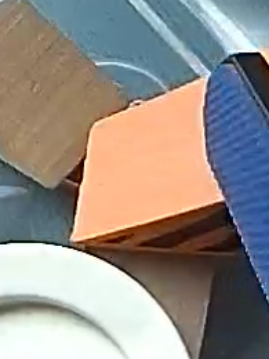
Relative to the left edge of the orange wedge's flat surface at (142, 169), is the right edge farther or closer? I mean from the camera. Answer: closer
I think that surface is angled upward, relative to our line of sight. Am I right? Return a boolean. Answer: true
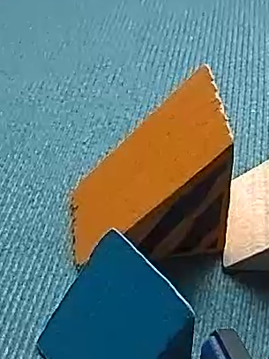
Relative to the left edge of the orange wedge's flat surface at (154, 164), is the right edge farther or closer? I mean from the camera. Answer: closer
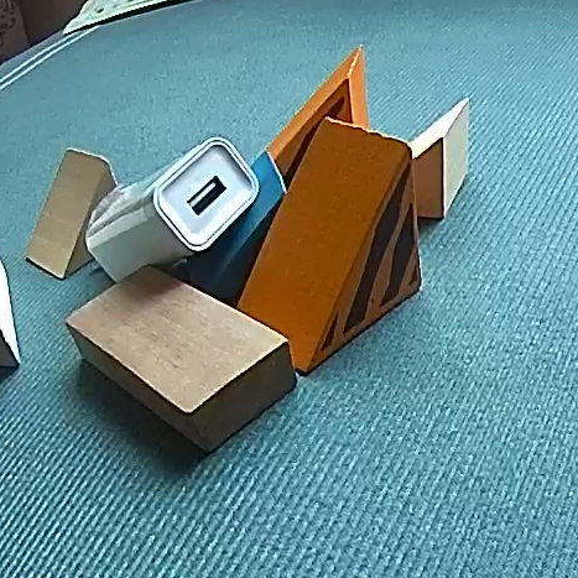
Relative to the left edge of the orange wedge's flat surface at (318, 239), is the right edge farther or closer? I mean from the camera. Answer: closer
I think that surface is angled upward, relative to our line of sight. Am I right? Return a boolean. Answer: true
